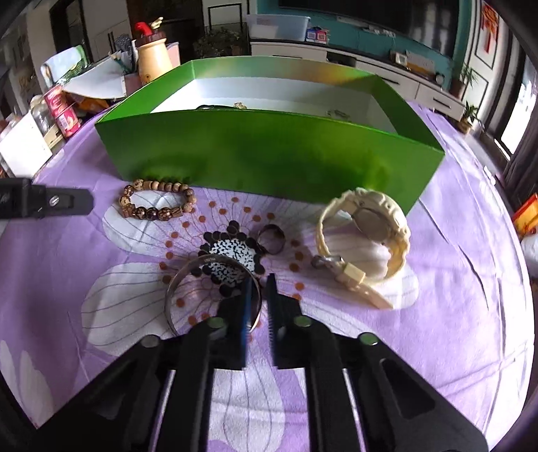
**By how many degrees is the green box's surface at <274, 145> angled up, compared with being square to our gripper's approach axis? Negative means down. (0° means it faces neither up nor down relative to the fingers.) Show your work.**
Normal (right, down, forward): x=-0.17, y=0.82, z=-0.55
Fingers: x=-0.05, y=-0.25, z=0.97
Result: -42

